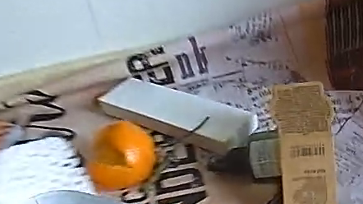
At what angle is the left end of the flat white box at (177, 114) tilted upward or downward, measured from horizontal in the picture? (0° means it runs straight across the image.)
up by 20°
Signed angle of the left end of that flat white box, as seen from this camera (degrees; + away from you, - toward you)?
36
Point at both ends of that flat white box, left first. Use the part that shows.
(102, 88) and (252, 142)
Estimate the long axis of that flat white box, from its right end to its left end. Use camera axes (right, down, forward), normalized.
x=-0.78, y=-0.26, z=0.57
